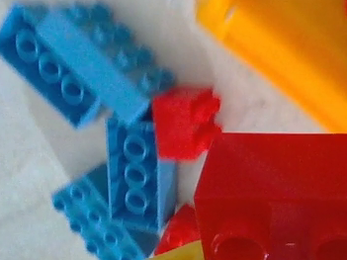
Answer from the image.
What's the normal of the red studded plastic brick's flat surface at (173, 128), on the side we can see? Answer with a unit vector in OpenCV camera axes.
[-0.39, 0.30, -0.87]
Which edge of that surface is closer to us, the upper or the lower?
upper
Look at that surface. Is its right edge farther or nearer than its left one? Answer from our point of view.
nearer
